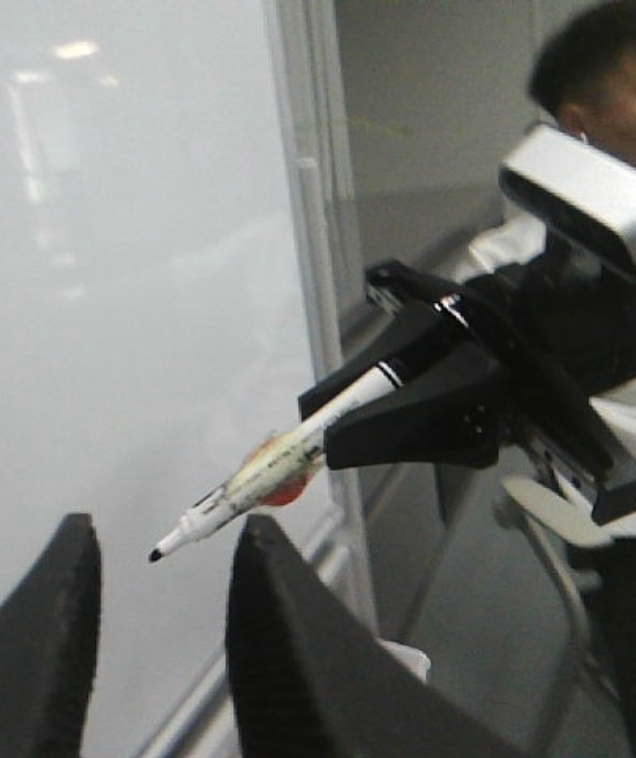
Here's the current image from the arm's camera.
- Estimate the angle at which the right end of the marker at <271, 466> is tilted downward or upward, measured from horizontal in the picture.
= 39° up.
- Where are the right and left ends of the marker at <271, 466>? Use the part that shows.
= <392, 369> and <151, 563>
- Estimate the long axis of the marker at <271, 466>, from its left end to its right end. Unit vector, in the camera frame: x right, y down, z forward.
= x=0.77, y=-0.64, z=-0.04
